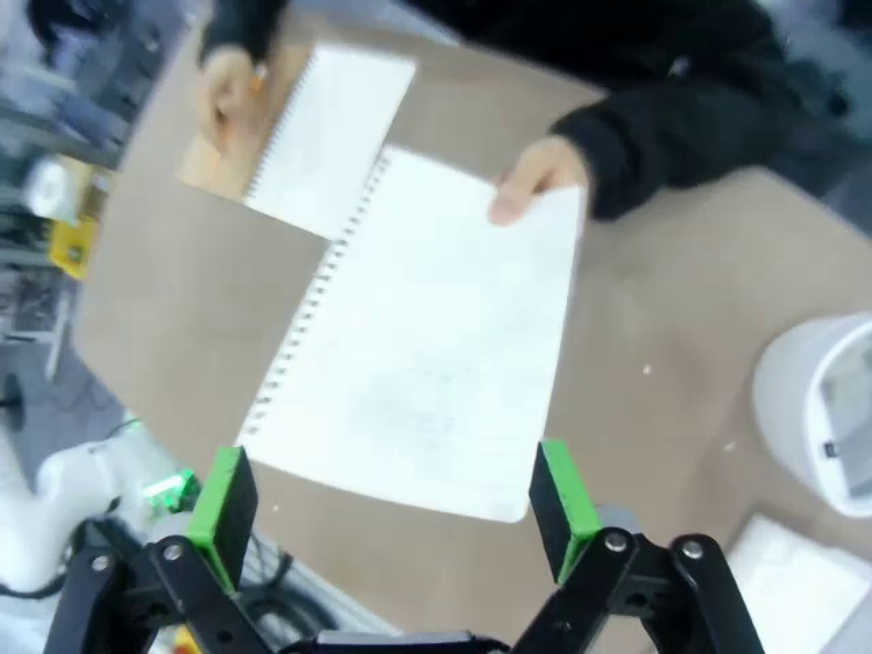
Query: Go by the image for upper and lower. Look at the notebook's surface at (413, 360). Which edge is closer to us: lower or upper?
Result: lower
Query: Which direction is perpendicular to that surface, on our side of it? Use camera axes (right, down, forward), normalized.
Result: x=0.11, y=-0.53, z=-0.84
